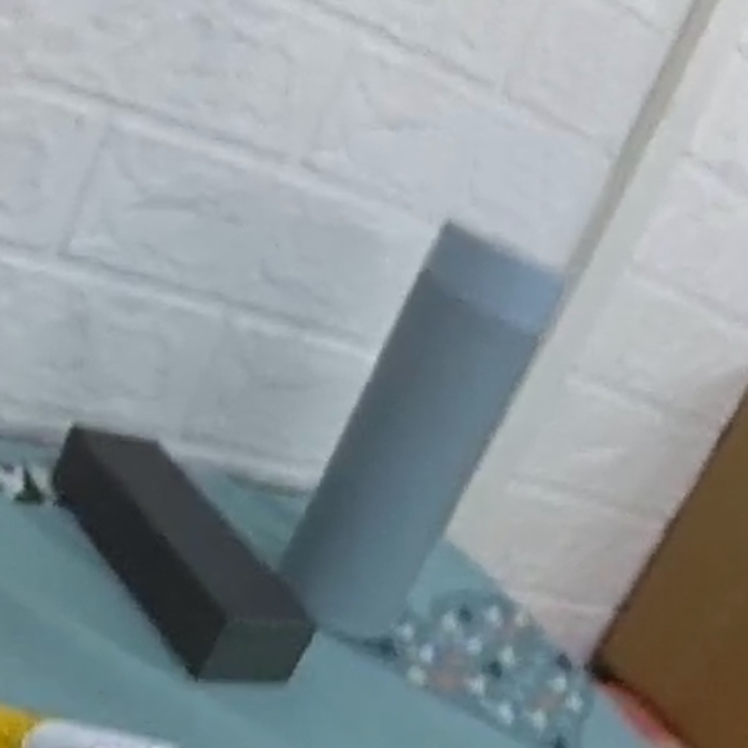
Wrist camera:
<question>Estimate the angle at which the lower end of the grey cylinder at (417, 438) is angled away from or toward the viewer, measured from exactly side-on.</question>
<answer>15 deg away</answer>
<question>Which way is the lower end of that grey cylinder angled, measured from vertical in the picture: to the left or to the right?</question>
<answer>Left</answer>
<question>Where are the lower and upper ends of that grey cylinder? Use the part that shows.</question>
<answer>(323, 627) and (507, 248)</answer>
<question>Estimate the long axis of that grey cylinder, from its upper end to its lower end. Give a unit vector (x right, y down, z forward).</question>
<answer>(-0.41, 0.88, 0.22)</answer>
